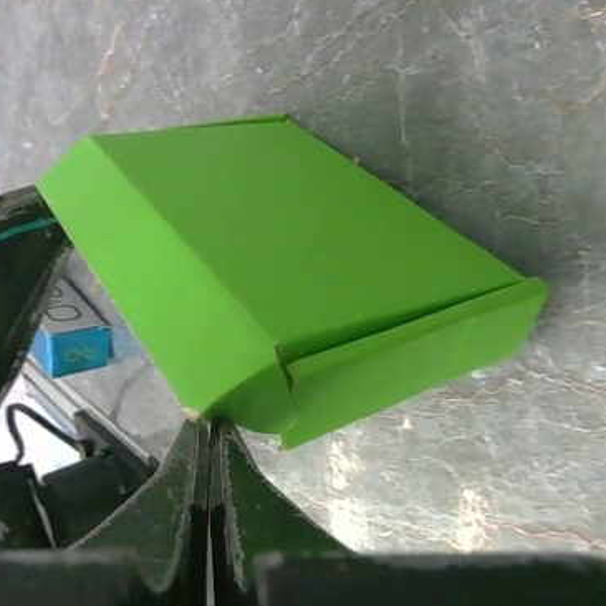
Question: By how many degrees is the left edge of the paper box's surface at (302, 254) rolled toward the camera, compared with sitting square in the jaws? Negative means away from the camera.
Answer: 8

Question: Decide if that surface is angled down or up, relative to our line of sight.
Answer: up

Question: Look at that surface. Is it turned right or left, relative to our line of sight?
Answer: right

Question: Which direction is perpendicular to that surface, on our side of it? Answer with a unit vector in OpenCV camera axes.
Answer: [0.21, -0.81, -0.54]

